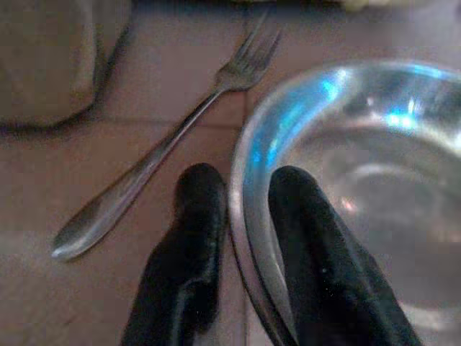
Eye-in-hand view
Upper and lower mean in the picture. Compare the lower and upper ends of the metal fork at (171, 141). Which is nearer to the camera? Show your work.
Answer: Ends: lower (58, 260); upper (278, 29)
Axis, upper to lower (right, down, forward): (-0.53, 0.71, -0.47)
Result: the lower end
